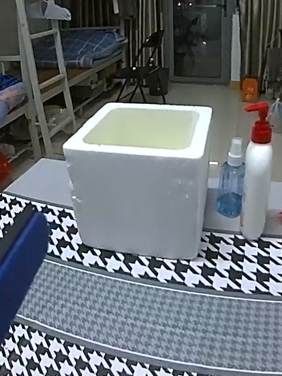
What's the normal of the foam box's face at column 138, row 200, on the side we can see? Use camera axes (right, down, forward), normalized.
(-0.25, 0.52, -0.82)
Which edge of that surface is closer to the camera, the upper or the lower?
the upper edge
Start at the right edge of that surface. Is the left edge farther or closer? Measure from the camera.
farther
